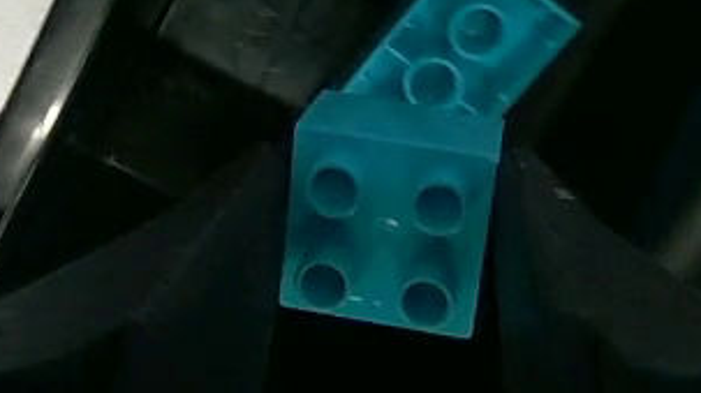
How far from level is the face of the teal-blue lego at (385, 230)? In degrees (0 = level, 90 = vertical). 10 degrees
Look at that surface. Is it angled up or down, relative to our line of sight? down
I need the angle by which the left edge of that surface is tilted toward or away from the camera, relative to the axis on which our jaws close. 5 degrees away
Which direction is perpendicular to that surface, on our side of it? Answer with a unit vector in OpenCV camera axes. [-0.17, 0.33, -0.93]
